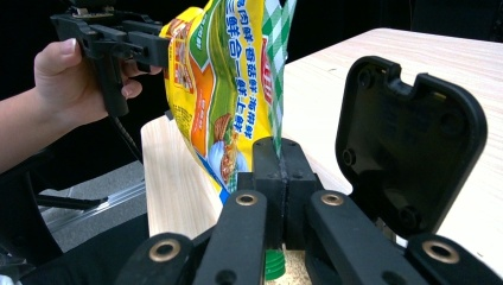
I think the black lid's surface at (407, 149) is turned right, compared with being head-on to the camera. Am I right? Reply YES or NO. NO
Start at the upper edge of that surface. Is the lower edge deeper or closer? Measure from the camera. deeper
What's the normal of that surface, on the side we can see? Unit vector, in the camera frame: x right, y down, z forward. x=-0.97, y=0.17, z=-0.17
